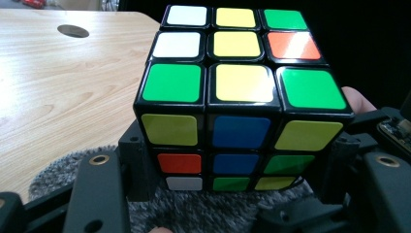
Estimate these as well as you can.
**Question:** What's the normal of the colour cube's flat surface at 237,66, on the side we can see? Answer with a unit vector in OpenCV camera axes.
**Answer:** [0.04, -0.54, -0.84]

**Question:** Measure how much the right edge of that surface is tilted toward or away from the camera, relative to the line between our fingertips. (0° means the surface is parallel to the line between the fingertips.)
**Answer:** Away by 2°

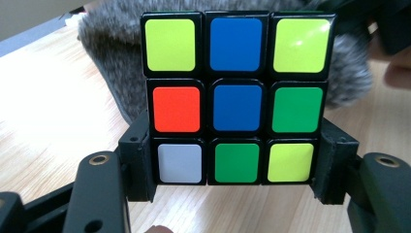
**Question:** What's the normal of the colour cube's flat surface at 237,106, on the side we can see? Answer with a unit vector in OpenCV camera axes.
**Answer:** [-0.02, 0.29, -0.96]

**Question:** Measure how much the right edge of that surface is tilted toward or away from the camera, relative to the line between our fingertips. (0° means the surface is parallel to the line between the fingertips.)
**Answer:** Toward by 1°

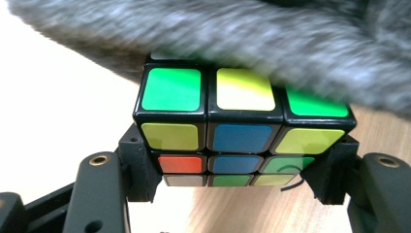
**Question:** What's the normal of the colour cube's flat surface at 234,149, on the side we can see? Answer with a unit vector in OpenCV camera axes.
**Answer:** [-0.01, 0.80, -0.60]

